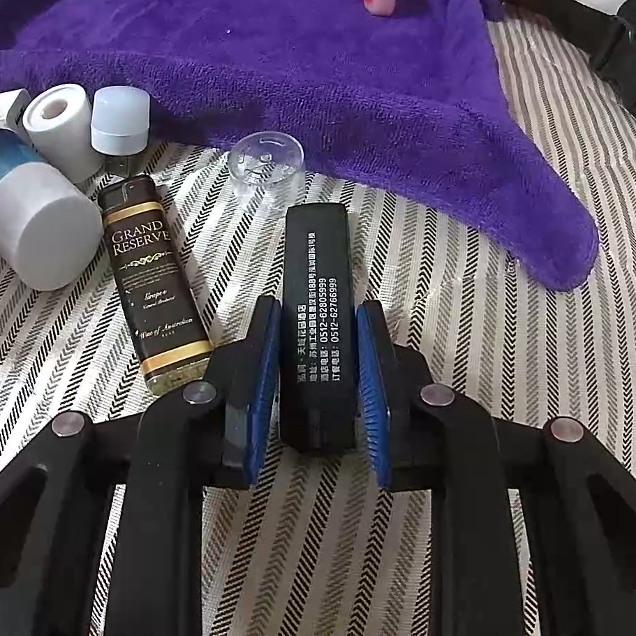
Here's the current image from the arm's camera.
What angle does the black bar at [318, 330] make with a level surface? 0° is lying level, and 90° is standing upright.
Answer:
3 degrees
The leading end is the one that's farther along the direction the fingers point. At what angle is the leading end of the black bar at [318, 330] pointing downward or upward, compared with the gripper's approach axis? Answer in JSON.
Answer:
{"direction": "up", "degrees": 38}
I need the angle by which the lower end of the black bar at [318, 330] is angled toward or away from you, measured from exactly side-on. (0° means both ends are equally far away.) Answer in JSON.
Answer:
{"direction": "toward", "degrees": 22}
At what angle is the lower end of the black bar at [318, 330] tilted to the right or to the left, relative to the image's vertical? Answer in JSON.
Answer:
{"direction": "none", "degrees": 0}
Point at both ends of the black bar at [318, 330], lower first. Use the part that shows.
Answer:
[318, 457] and [317, 203]
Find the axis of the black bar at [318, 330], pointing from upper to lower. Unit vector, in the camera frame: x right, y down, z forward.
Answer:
[0.00, 0.93, -0.37]
